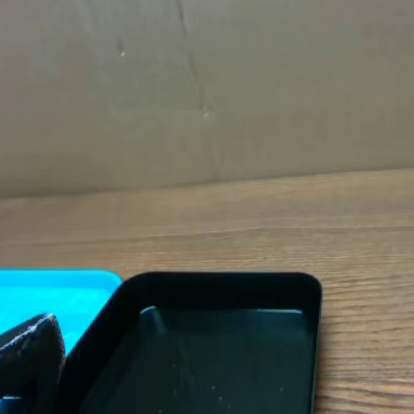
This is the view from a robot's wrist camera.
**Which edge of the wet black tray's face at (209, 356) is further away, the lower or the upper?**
the upper edge

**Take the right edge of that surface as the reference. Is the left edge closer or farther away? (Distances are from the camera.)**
farther away

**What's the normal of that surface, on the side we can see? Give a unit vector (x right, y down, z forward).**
(-0.20, -0.88, -0.44)

